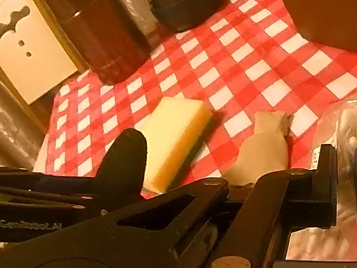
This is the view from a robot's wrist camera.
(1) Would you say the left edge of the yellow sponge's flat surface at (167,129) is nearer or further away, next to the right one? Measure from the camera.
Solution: further away
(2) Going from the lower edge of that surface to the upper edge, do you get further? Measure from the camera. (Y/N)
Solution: Y
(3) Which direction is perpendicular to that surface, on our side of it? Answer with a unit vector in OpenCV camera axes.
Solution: (-0.55, -0.61, -0.58)
